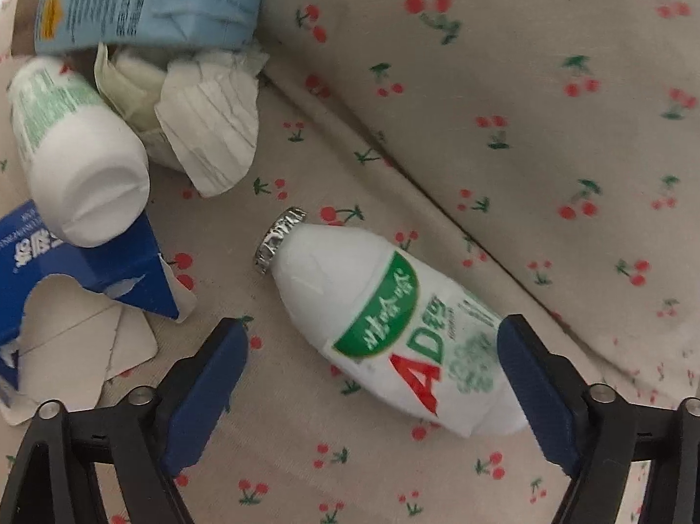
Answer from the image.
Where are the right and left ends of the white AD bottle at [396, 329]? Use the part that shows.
[522, 429] and [276, 221]
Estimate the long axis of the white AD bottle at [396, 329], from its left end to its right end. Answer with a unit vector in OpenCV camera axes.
x=0.74, y=0.67, z=-0.01
